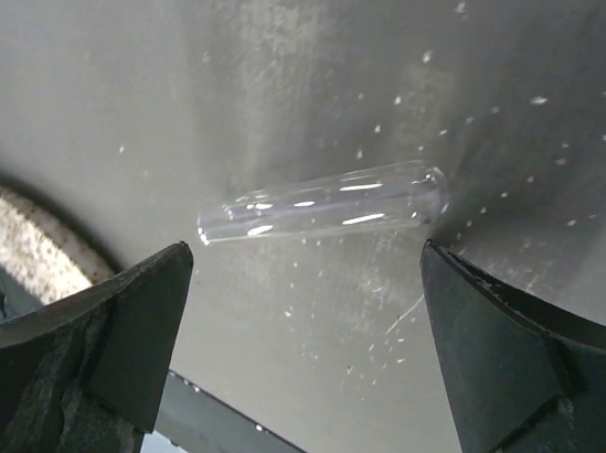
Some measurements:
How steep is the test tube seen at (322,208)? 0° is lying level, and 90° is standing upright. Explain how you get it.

Ends: left (197,227); right (447,190)
Axis, right to left (right, down, forward): (-0.78, 0.09, 0.62)
Up: (-0.47, 0.56, -0.68)
Result: 0°

